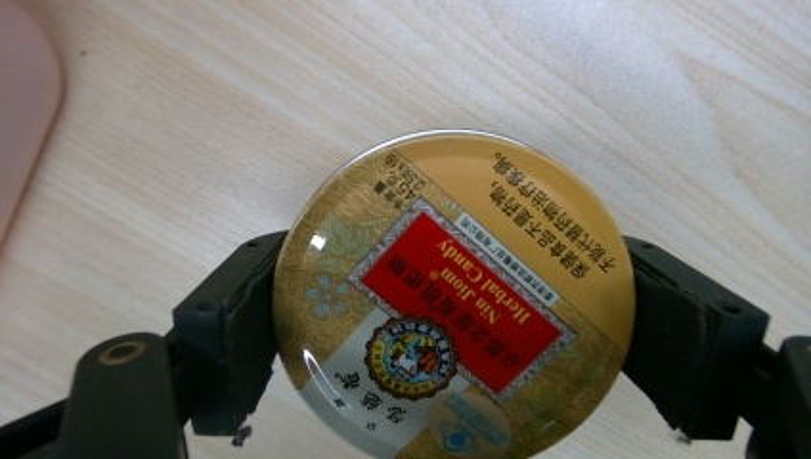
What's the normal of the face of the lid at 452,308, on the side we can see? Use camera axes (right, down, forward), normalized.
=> (-0.02, 0.16, -0.99)
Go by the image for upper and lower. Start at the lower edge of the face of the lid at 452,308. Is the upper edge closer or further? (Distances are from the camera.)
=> closer
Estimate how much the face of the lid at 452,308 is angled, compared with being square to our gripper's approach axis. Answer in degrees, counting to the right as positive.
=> -2
